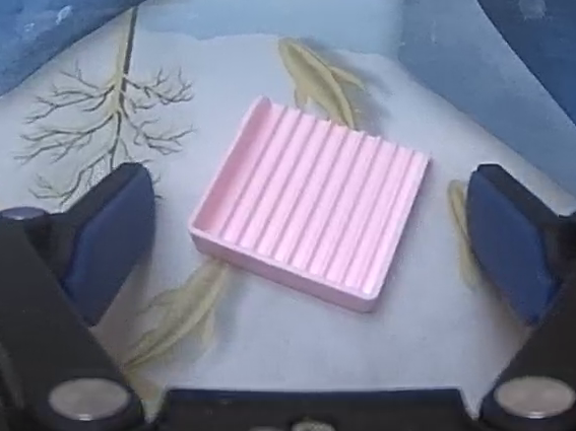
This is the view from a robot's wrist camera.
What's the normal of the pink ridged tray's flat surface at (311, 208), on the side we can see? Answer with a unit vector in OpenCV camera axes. [-0.02, -0.49, -0.87]
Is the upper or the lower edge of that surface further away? Upper.
